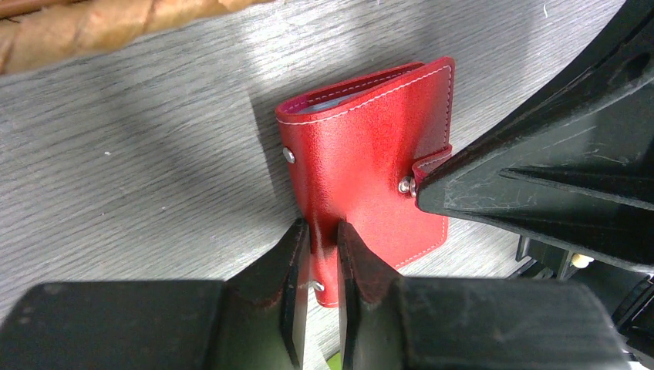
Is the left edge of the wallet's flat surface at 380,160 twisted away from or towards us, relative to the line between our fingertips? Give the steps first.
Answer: Normal (right, down, forward): (0.49, 0.44, -0.75)
Line between the fingertips: (1.00, 0.00, 0.01)
Result: towards us
